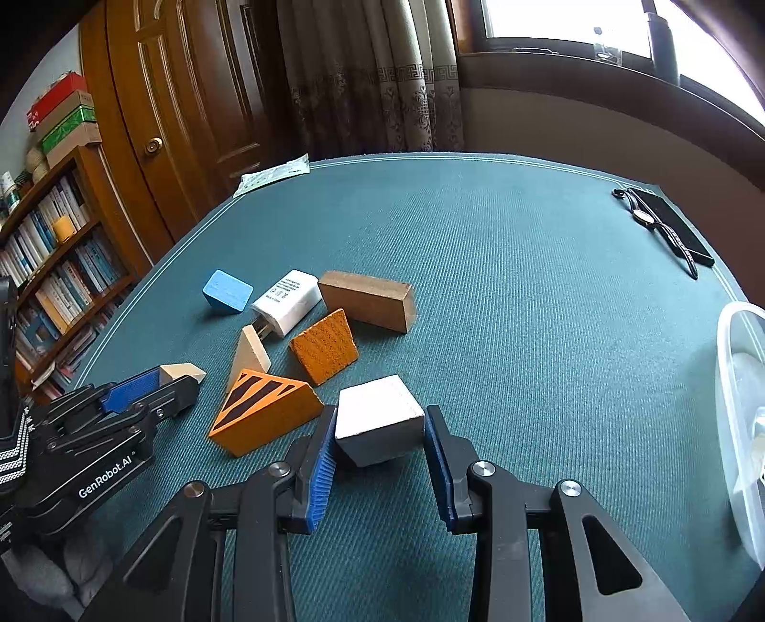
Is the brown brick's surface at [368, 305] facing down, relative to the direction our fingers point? Yes
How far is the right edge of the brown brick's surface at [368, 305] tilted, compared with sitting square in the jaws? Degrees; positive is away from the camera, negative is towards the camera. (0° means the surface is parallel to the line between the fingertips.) -27
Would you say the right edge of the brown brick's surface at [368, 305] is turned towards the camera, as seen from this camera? Yes
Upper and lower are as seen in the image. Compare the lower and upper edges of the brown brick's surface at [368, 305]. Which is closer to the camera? Upper
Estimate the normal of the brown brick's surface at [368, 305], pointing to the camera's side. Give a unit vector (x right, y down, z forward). [-0.45, 0.63, -0.63]
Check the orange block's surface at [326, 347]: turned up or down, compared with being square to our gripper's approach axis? Down
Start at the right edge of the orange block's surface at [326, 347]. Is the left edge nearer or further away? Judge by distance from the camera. Nearer
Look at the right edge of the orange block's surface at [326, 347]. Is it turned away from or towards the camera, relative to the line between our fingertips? Away
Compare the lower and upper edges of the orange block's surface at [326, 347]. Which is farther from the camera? Lower
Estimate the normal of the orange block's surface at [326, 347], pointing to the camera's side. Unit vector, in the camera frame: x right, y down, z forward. [0.59, 0.50, -0.63]
